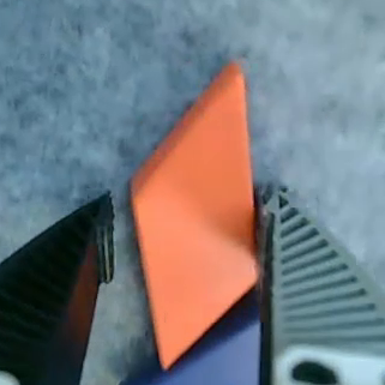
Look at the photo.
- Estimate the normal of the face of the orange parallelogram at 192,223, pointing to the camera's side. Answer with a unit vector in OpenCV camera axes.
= [0.07, 0.46, -0.89]
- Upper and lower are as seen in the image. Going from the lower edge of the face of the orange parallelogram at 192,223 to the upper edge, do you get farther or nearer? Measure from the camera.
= nearer
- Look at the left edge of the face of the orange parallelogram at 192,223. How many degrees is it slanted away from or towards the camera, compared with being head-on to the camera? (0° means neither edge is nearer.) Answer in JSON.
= {"direction": "towards", "degrees": 4}
